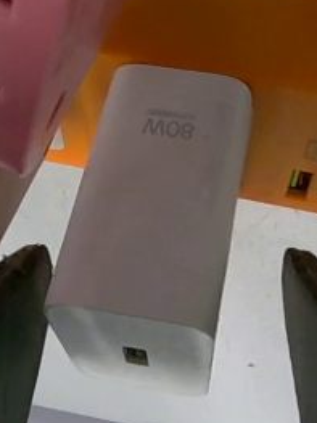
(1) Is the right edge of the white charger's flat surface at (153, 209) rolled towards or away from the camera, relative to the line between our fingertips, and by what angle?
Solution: 2° towards
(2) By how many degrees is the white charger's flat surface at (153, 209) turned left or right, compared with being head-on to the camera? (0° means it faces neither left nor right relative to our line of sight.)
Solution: 5° left
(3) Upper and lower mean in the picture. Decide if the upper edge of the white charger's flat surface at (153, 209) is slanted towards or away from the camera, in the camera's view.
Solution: away
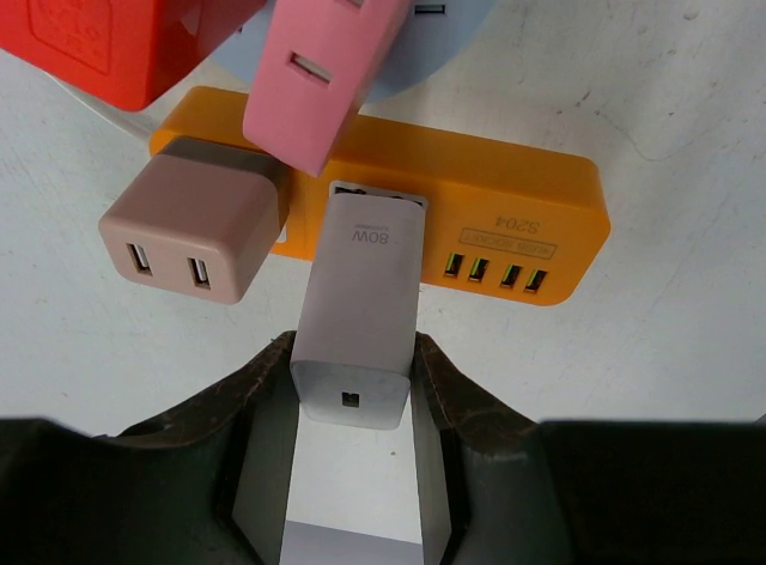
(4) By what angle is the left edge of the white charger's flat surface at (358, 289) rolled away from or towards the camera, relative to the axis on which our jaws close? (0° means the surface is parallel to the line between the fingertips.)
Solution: 2° towards
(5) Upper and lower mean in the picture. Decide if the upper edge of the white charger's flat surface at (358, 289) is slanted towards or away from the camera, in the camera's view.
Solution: away
